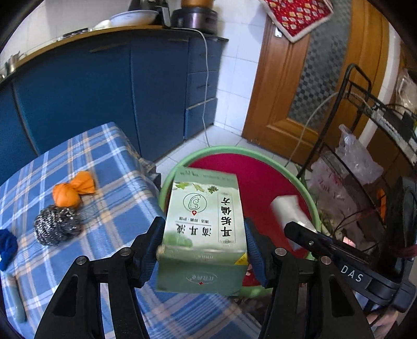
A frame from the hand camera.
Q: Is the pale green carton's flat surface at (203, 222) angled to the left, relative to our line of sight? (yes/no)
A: No
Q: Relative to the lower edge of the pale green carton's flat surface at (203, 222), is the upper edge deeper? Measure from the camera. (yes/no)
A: Yes
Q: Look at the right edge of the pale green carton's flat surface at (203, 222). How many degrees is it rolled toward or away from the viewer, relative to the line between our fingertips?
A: Away by 7 degrees
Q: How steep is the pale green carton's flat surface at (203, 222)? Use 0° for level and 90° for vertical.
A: 5 degrees
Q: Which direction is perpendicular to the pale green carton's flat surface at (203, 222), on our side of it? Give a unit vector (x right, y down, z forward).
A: (0.15, -0.76, -0.64)
